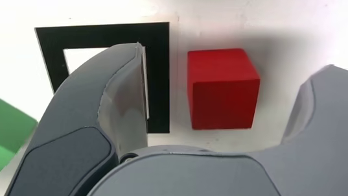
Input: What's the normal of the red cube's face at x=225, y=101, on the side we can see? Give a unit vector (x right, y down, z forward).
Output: [0.05, 0.60, -0.80]
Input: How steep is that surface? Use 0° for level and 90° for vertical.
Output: 1 degree
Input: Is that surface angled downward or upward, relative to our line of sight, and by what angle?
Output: 38 degrees downward
